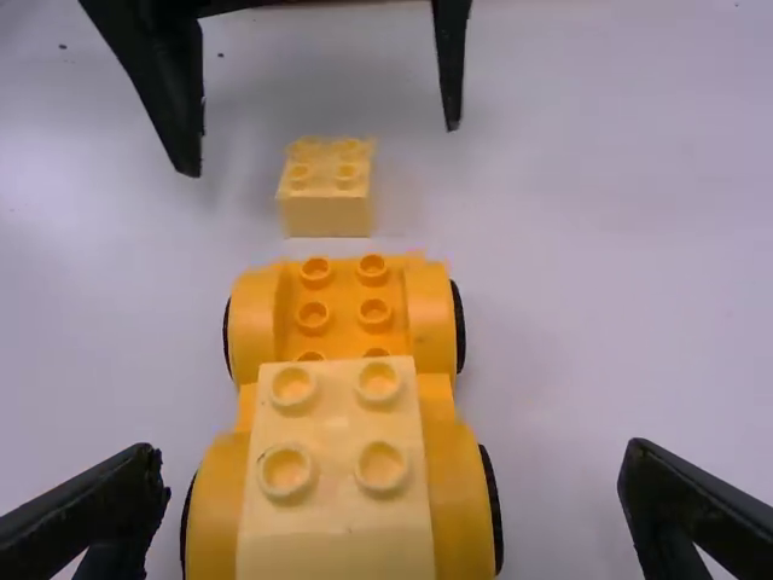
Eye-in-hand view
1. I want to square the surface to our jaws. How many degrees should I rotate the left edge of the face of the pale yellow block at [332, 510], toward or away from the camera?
0°
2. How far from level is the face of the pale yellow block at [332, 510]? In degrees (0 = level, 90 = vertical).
4°
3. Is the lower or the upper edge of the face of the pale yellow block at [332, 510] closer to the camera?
lower
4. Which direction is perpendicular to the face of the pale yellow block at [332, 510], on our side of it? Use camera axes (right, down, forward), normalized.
[-0.02, -0.69, -0.72]
